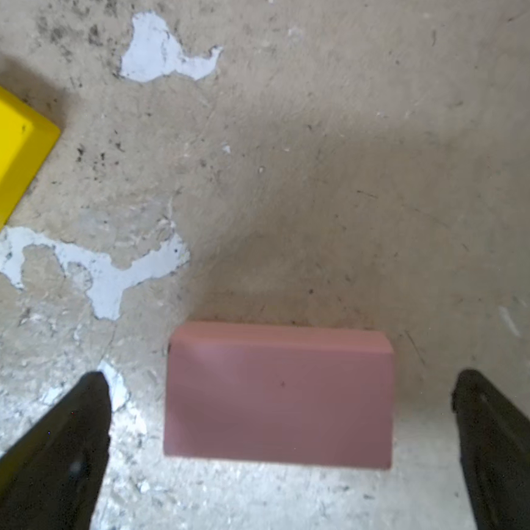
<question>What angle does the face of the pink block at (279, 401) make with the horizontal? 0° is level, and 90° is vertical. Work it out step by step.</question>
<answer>Normal (right, down, forward): x=-0.05, y=0.15, z=-0.99
Up: x=-0.07, y=0.17, z=-0.98
Result: 2°</answer>
